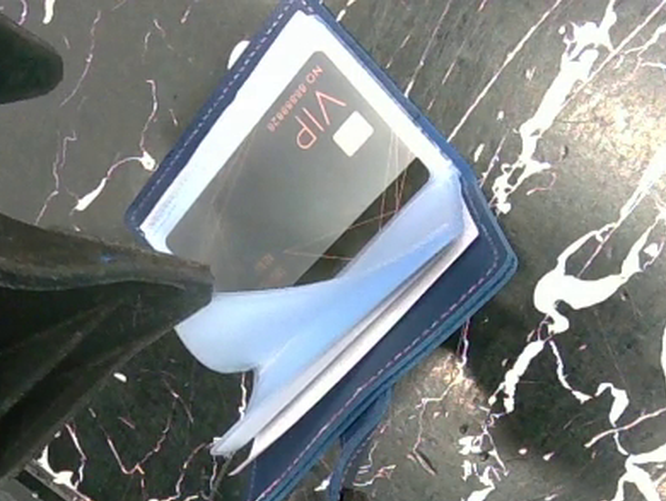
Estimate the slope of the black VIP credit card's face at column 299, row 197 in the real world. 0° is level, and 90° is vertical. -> 2 degrees
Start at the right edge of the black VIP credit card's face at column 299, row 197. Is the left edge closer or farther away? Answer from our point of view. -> farther away
